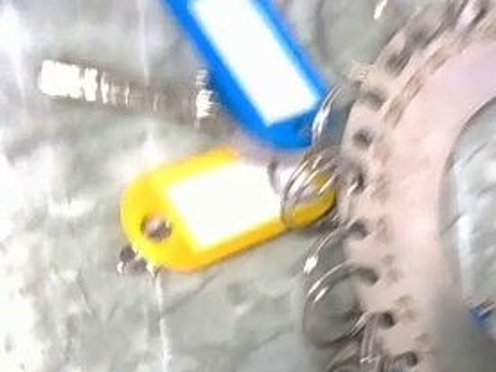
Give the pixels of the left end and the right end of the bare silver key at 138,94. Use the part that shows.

37,75 and 225,111

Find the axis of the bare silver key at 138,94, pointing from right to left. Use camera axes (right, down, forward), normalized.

x=-0.99, y=-0.07, z=-0.15

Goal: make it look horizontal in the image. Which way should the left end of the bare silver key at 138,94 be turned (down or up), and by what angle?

turn it 11 deg down

